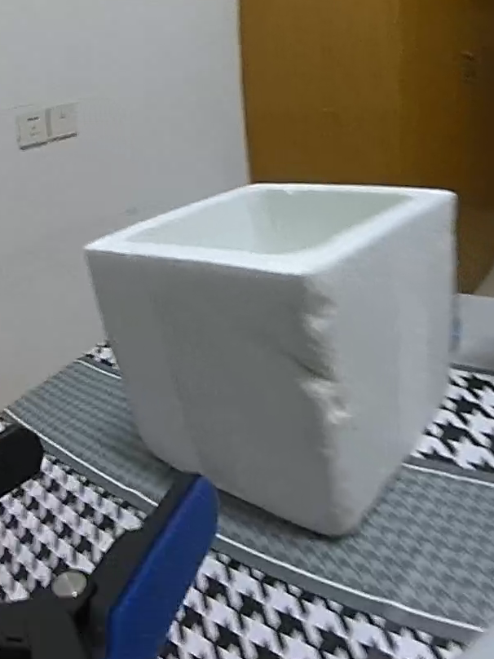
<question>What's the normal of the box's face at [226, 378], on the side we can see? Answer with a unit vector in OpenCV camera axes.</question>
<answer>(-0.63, 0.42, -0.66)</answer>
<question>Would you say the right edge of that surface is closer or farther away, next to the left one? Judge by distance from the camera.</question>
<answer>closer</answer>
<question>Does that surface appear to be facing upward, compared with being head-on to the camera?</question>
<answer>no</answer>
